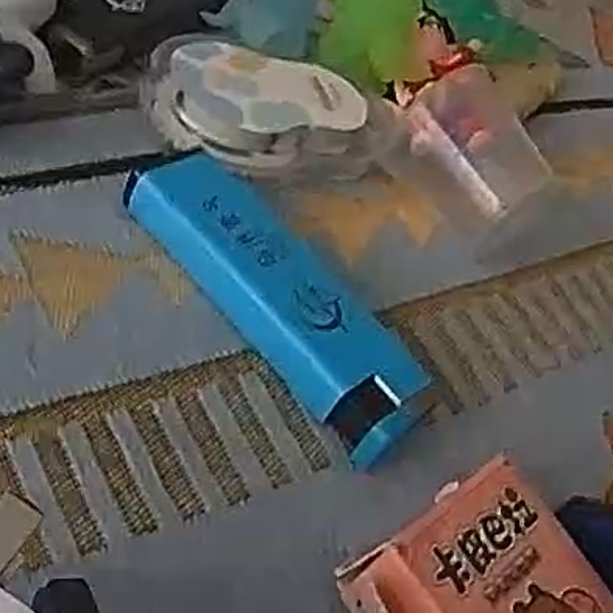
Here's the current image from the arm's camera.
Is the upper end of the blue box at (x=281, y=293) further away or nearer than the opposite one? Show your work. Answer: Ends: upper (x=149, y=158); lower (x=405, y=435)
Axis, lower to upper (right, down, forward): (-0.67, -0.70, 0.26)
Result: further away
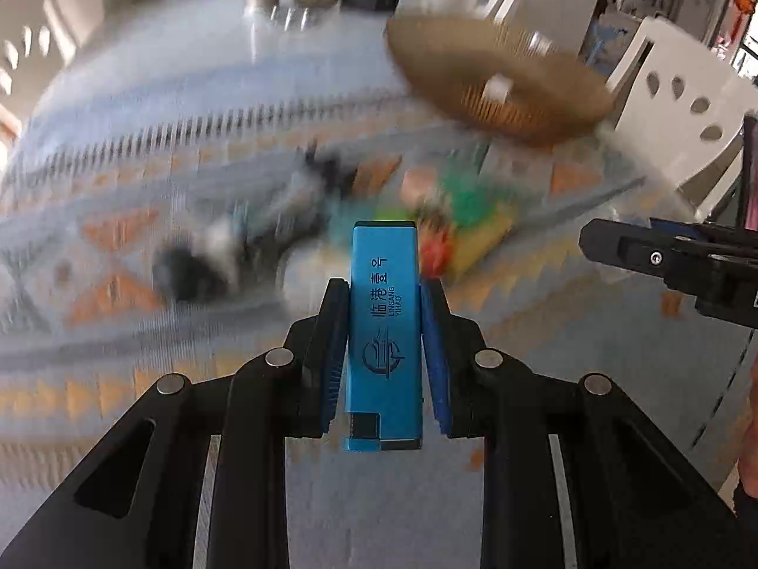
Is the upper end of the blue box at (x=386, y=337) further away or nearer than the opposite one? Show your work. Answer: Ends: upper (x=386, y=221); lower (x=386, y=451)
Axis, lower to upper (right, down, forward): (0.01, -0.92, 0.39)
Result: further away
